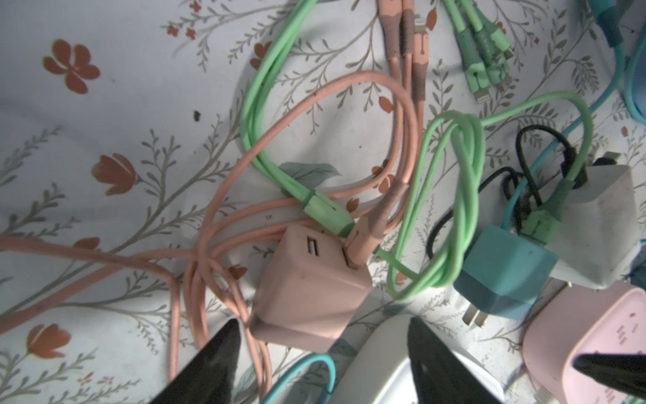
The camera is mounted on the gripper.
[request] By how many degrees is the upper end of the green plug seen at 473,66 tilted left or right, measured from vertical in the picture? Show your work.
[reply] Ends: upper 462,28; lower 484,102
Result: Left by 17°
